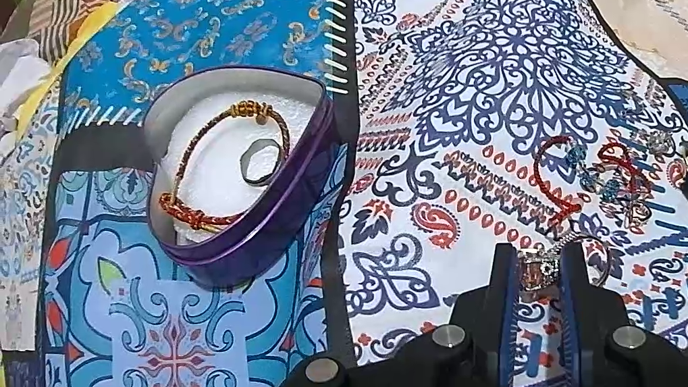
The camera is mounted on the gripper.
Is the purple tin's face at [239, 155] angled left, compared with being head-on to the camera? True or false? true
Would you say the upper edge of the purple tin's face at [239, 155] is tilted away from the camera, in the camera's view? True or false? true
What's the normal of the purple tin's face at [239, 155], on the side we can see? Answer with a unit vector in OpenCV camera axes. (-0.17, -0.48, -0.86)
